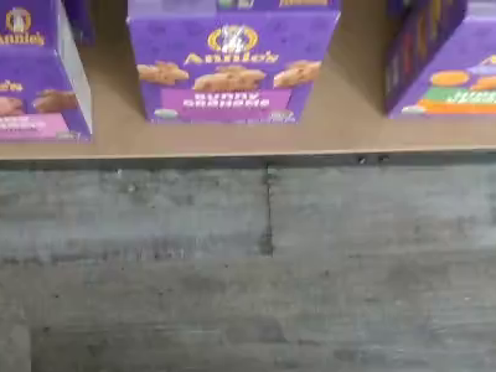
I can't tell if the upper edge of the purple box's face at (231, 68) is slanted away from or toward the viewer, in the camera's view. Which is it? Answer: toward
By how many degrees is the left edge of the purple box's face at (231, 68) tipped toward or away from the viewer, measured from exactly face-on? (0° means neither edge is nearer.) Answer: toward by 4 degrees
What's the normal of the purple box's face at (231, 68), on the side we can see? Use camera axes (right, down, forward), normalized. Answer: (0.03, 0.96, -0.26)
